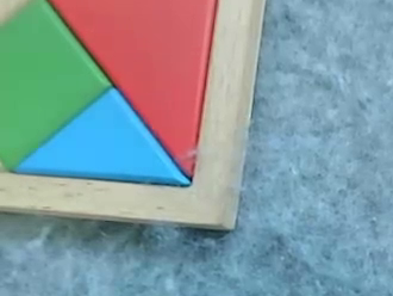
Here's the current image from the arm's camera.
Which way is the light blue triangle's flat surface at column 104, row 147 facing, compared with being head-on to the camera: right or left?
Left
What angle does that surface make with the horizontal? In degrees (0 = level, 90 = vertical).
2 degrees
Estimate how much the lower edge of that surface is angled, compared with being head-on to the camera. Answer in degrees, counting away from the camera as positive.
-18
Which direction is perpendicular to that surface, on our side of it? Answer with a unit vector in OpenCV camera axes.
(-0.40, -0.27, -0.88)
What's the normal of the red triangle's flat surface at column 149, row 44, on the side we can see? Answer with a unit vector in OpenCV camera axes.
(-0.37, -0.30, -0.88)
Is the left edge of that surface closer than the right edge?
No
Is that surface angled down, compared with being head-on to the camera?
No
